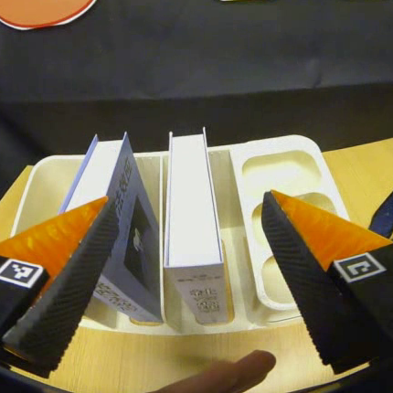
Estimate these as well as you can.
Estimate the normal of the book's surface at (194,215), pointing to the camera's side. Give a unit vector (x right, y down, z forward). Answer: x=-0.09, y=-0.70, z=-0.71
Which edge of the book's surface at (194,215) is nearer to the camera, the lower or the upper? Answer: The lower edge.
